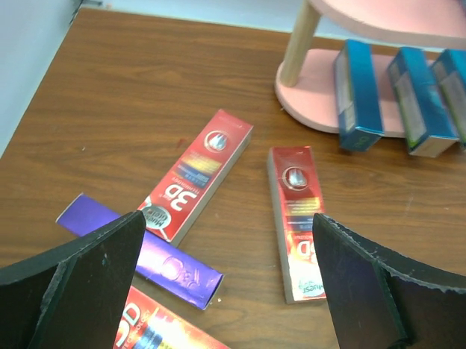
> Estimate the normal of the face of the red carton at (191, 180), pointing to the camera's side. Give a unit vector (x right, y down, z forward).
x=0.08, y=-0.48, z=-0.87
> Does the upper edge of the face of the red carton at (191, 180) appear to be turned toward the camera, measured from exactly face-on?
No.
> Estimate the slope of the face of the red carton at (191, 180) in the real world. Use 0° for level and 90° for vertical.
0°.
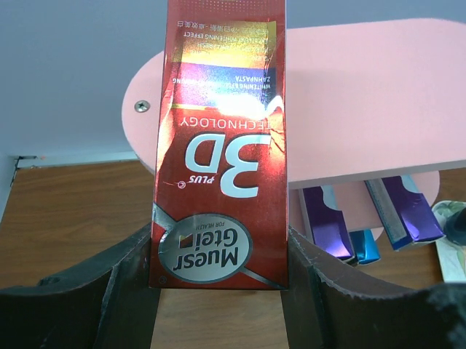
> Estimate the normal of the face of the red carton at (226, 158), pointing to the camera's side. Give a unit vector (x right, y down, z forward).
x=0.09, y=-0.20, z=-0.98
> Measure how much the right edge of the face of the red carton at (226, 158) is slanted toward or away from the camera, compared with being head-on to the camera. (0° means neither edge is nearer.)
Away from the camera by 4°.
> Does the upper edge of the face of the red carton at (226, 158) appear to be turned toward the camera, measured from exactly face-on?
No.
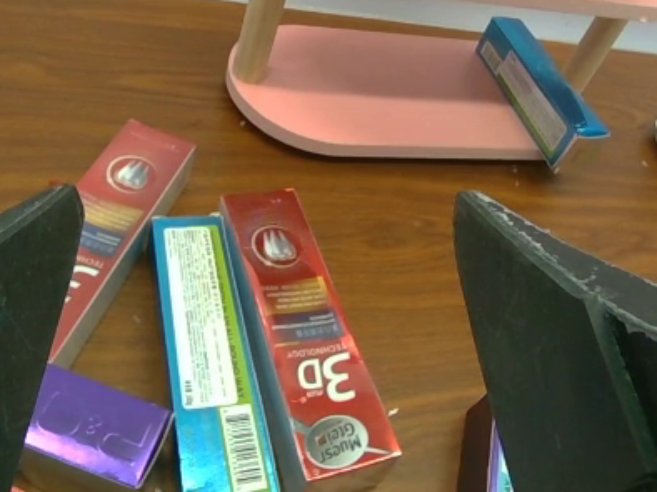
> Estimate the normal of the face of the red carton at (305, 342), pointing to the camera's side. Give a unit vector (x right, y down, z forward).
x=0.26, y=-0.60, z=-0.75
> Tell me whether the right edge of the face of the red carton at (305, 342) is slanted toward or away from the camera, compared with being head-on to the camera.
Away from the camera.
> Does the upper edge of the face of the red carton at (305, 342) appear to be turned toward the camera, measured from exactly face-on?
No.
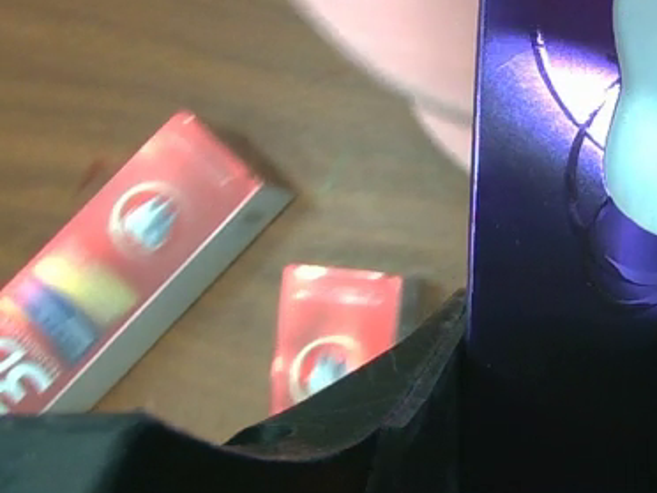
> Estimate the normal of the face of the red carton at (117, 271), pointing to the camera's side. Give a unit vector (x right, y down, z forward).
x=-0.33, y=-0.05, z=-0.94
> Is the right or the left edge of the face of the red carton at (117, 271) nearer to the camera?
The right edge.
